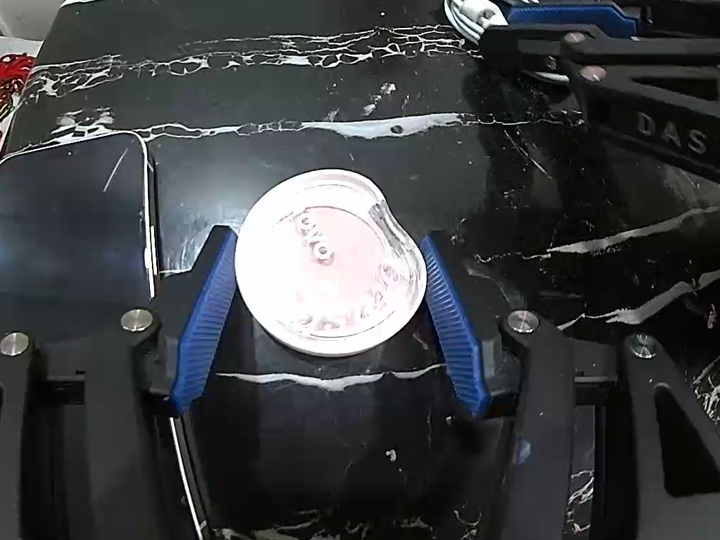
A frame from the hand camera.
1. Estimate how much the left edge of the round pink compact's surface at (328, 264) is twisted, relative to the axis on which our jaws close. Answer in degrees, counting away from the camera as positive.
-3
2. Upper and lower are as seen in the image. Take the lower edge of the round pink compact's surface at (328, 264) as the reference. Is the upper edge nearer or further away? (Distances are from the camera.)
Further away
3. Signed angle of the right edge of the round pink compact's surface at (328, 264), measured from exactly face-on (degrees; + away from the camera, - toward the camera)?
4
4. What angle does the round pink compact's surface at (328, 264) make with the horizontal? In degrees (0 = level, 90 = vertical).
4°
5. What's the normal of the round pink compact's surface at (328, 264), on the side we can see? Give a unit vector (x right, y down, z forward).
(0.13, -0.24, -0.96)
